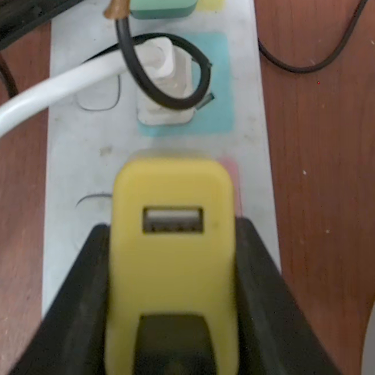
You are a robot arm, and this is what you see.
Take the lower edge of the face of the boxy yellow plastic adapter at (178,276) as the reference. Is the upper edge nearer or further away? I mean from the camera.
nearer
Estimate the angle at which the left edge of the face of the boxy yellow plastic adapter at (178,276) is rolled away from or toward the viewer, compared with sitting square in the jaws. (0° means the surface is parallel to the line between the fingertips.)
toward by 2 deg
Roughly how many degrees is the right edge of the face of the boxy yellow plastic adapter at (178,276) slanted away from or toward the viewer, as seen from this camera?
away by 1 deg
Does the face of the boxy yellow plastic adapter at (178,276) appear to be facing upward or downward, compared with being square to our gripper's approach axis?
up
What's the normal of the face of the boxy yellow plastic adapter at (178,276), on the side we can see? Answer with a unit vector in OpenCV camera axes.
x=0.04, y=0.16, z=-0.99
